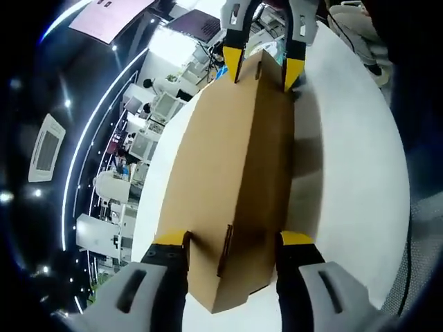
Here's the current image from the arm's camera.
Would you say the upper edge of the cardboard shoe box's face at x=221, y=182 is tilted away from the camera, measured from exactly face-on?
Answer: yes
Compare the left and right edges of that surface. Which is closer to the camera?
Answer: right
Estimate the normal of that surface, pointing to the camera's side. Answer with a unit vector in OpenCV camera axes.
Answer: x=-0.70, y=-0.36, z=-0.61
